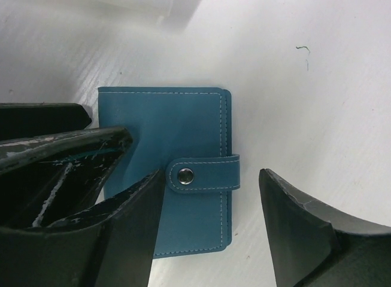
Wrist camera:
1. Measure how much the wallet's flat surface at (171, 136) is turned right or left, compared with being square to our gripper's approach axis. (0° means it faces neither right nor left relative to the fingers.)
14° right
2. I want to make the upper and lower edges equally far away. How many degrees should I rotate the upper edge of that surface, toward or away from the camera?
Turn it 5° away from the camera
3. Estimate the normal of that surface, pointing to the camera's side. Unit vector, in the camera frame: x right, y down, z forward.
(0.11, 0.11, -0.99)
